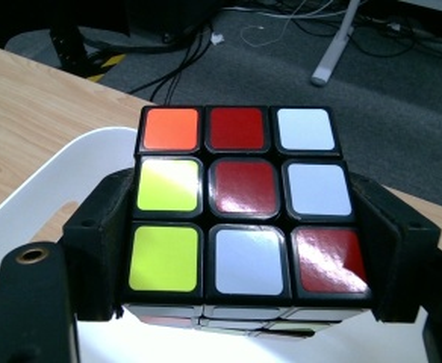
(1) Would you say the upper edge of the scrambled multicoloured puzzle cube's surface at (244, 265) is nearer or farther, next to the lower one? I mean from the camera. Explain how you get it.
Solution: Normal (right, down, forward): (0.03, -0.49, -0.87)
Result: Farther.
